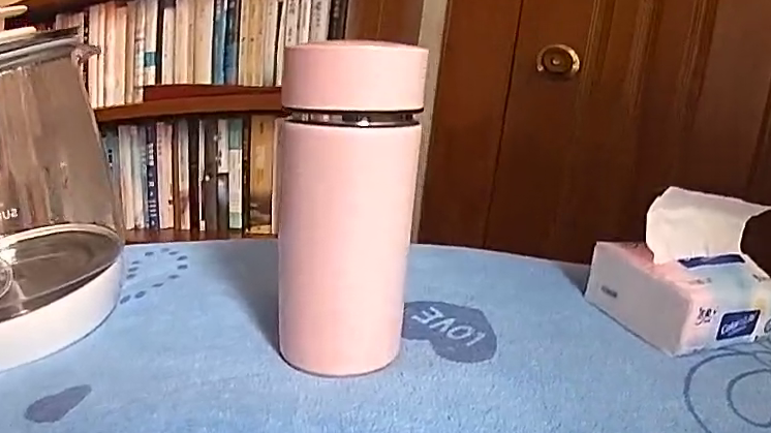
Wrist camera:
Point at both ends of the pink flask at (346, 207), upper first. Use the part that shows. (361, 41) and (337, 375)
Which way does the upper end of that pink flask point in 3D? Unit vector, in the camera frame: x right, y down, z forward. x=0.08, y=-0.96, z=-0.27
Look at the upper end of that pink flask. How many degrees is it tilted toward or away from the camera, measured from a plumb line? 0°
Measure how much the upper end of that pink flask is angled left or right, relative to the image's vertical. 4° right
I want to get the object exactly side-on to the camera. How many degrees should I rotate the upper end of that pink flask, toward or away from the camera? turn it 16° away from the camera
